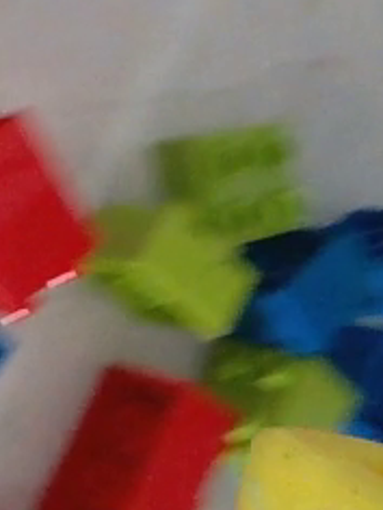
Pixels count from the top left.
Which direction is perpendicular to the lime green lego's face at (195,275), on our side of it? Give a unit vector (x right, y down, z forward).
(0.66, 0.03, -0.75)

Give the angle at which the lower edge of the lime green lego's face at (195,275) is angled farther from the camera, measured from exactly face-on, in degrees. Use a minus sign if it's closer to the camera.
4

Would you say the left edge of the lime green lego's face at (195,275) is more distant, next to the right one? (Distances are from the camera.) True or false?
false

